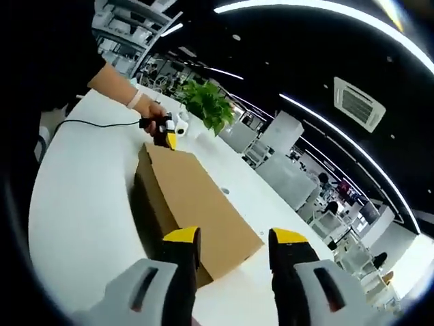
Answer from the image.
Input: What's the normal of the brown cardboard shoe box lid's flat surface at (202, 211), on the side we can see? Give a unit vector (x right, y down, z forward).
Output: x=0.55, y=-0.77, z=-0.31
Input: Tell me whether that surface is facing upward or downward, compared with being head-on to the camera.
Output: Up
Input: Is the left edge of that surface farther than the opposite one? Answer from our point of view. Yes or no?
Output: No
